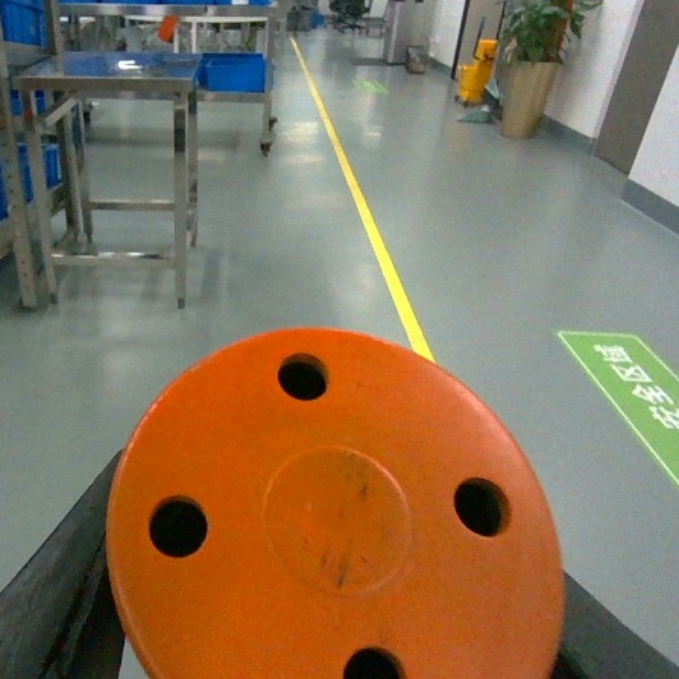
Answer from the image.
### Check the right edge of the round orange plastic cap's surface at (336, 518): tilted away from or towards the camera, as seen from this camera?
away

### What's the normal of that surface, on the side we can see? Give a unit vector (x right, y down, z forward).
x=0.18, y=-0.19, z=-0.97

